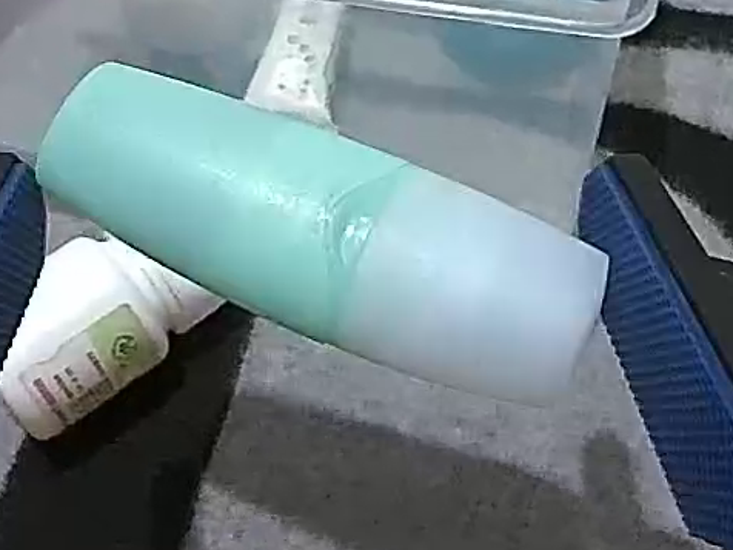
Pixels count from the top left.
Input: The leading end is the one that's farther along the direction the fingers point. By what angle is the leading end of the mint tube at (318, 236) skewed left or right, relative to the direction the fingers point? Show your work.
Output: Ends: left (56, 112); right (585, 344)
Axis, right to left (right, down, forward): x=-0.89, y=-0.40, z=0.22
Fingers: x=-0.06, y=-0.58, z=0.81
Result: 62° left
